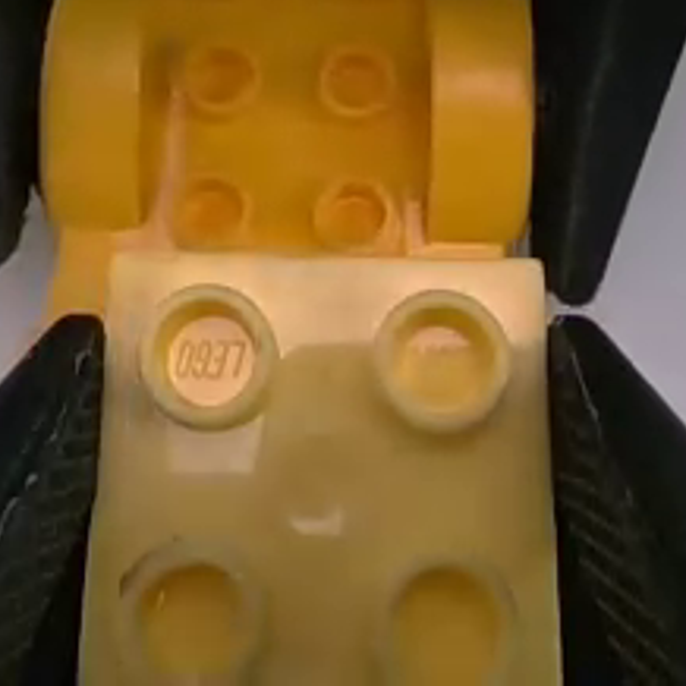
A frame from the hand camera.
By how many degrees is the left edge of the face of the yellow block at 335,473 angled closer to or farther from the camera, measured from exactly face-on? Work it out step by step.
Normal (right, down, forward): [0.05, -0.05, -1.00]
Result: closer to the camera by 2°
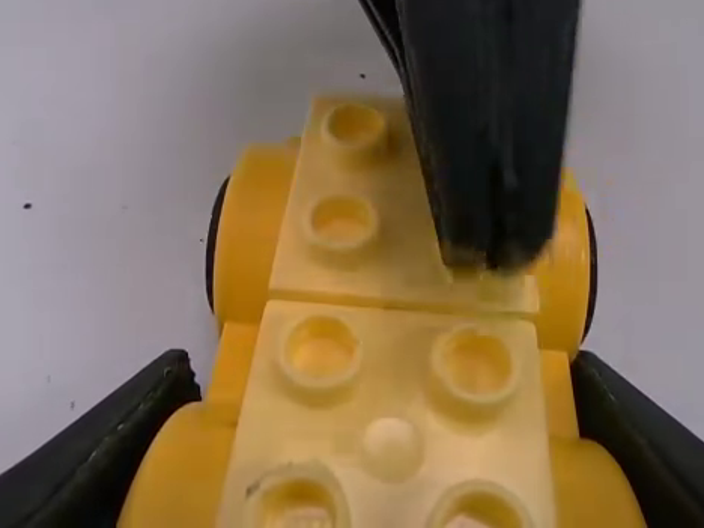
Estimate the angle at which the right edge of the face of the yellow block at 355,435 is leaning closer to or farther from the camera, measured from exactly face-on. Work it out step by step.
Normal (right, down, forward): [-0.01, -0.42, -0.91]
Result: 0°
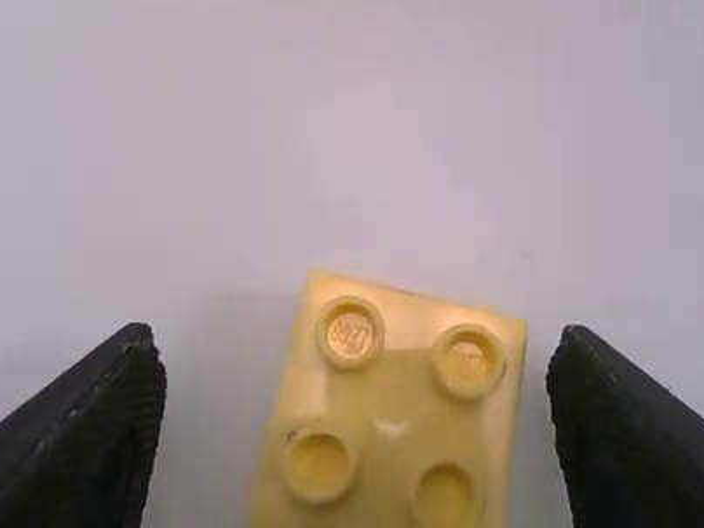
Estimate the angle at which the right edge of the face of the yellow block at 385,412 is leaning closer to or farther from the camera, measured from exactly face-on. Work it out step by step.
Normal (right, down, forward): [0.00, -0.26, -0.97]
Result: farther from the camera by 3°
